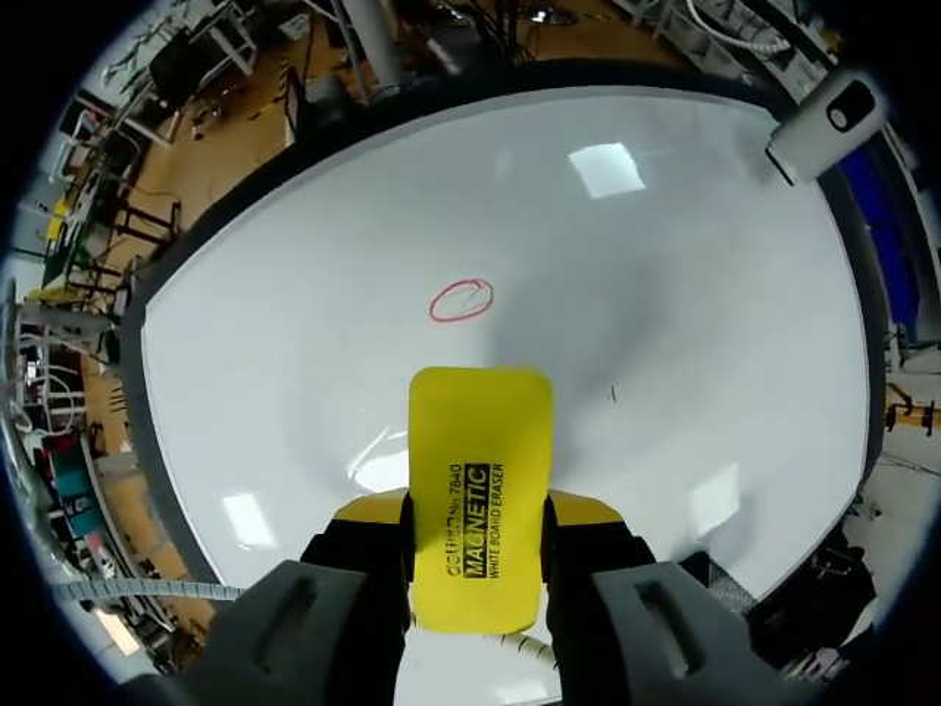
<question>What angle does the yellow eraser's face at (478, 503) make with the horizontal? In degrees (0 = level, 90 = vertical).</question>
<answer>9 degrees</answer>
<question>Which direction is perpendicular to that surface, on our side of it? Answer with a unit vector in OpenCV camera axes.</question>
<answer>[-0.01, -0.17, -0.99]</answer>
